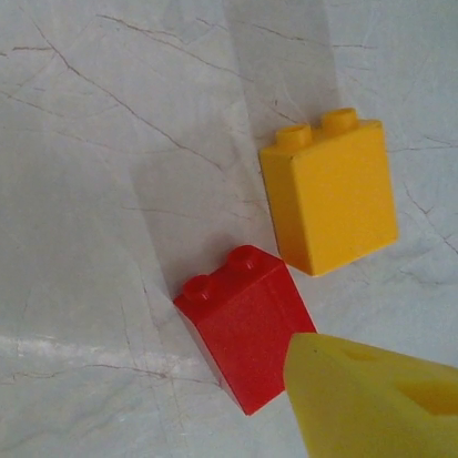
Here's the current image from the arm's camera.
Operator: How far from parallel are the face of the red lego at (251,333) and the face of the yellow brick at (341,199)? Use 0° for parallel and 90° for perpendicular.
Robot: 1°
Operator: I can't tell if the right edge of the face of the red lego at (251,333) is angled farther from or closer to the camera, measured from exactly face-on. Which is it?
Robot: farther
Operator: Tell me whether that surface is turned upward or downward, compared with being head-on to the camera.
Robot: down
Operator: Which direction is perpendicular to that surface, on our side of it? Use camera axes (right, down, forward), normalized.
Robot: x=0.50, y=0.23, z=-0.83
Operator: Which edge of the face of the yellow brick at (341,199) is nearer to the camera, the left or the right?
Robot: left
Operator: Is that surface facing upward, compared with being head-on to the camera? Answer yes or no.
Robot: no
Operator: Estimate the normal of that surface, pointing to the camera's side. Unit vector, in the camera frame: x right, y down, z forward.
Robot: x=0.51, y=0.24, z=-0.83
